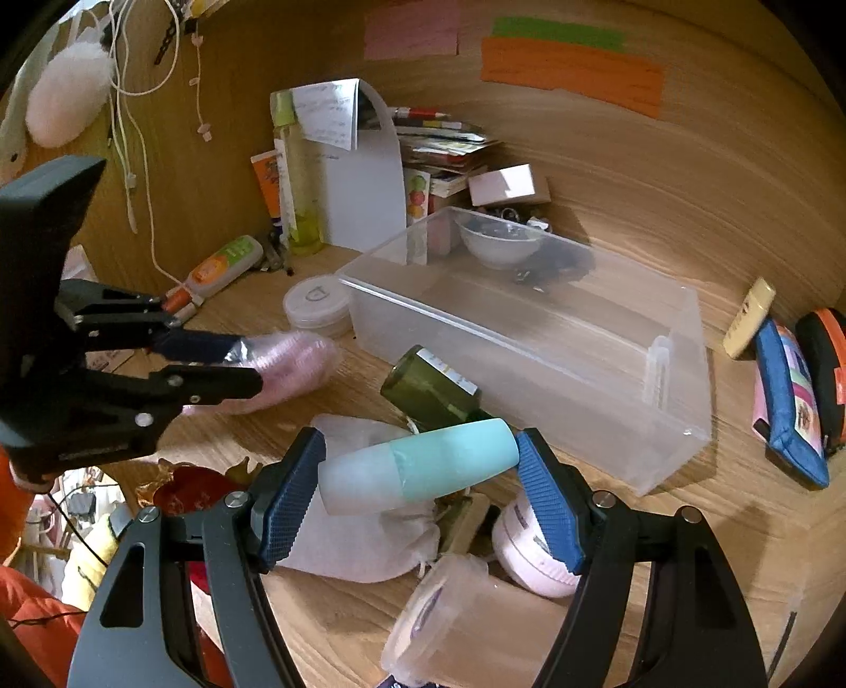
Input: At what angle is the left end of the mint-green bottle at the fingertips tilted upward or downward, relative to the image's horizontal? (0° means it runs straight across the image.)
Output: Down by 16°.
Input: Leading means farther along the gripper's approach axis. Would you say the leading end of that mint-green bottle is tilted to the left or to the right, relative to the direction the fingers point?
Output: Right.
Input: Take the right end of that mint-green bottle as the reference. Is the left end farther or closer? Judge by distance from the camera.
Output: Closer.
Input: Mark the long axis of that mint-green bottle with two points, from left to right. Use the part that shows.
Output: (319, 492) and (514, 438)
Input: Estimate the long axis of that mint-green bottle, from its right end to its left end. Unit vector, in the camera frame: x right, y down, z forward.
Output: [-0.95, 0.20, -0.24]
